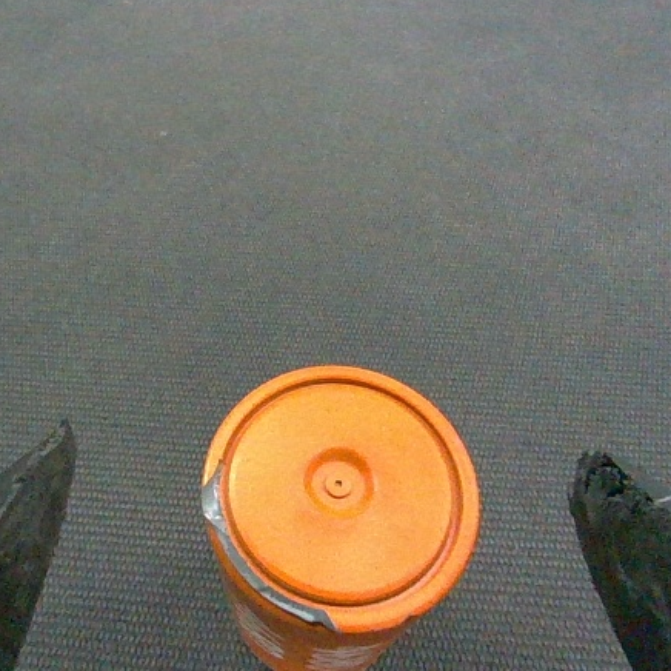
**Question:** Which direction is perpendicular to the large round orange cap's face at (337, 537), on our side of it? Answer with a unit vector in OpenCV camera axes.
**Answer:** x=0.11, y=-0.56, z=-0.82

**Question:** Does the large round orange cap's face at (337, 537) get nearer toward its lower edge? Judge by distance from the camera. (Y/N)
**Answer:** Y

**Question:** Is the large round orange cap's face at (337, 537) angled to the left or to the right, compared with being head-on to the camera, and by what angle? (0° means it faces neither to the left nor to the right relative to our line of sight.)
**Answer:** To the right by 7 degrees

